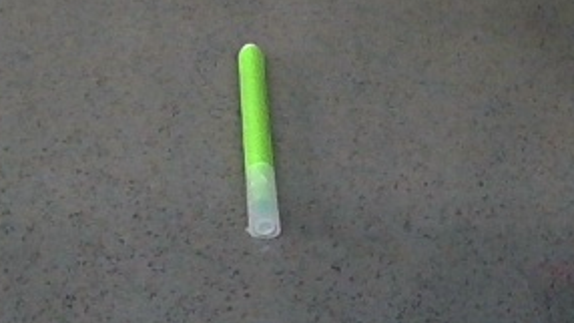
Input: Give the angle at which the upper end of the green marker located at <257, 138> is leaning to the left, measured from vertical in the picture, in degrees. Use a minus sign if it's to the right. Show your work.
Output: Ends: upper <249, 44>; lower <265, 238>
Result: 5
